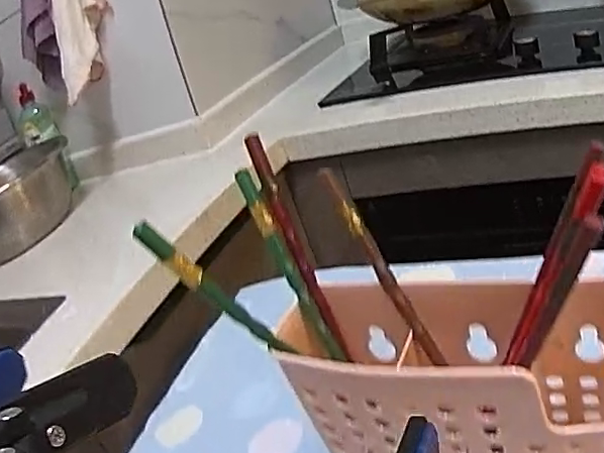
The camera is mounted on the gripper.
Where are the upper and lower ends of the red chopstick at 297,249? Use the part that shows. 249,135 and 350,362
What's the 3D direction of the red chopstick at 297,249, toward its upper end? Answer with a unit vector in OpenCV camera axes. [-0.41, -0.91, -0.03]
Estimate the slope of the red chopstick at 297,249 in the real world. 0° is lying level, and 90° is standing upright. 66°
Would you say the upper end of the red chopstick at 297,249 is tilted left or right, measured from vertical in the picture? Left
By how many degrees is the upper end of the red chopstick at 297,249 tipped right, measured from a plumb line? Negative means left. -3
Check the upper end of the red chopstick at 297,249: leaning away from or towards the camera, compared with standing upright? Away
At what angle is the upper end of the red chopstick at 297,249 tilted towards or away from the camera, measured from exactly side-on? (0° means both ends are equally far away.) 3° towards
